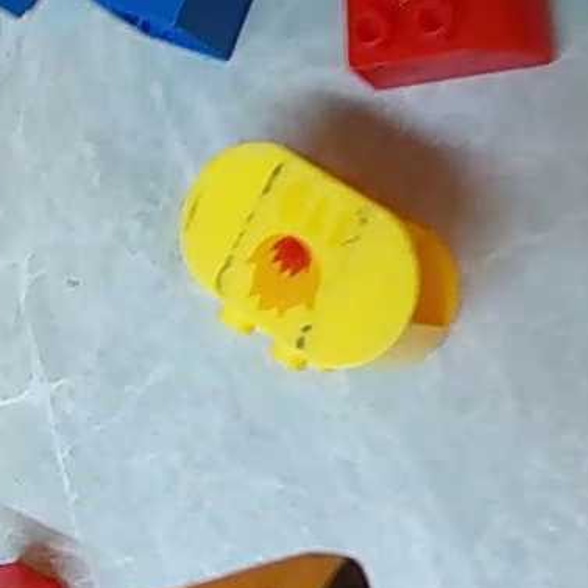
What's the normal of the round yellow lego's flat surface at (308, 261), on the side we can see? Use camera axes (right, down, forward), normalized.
(-0.42, -0.08, -0.90)
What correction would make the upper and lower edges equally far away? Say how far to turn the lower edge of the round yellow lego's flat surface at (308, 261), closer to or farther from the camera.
turn it 7° farther from the camera
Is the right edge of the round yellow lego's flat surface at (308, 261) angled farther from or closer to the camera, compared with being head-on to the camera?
closer to the camera
